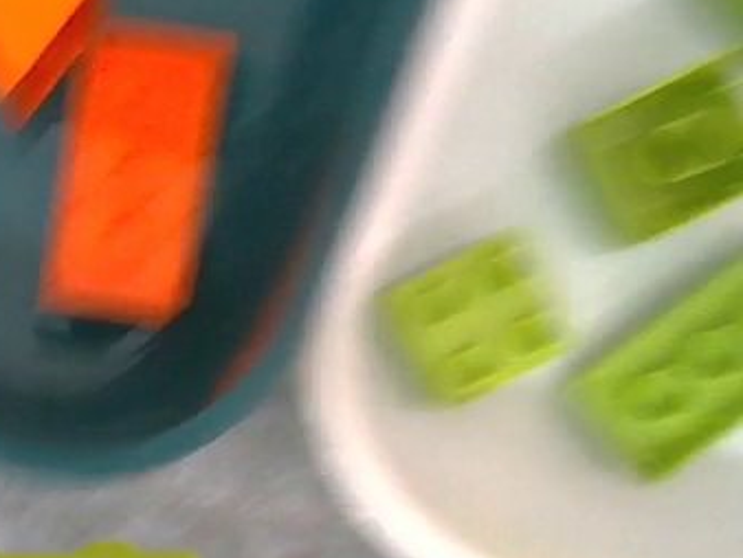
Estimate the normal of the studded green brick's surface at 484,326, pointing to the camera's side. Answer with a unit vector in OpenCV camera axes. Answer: x=0.32, y=-0.05, z=-0.95
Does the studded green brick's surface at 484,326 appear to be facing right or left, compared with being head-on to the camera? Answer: Right
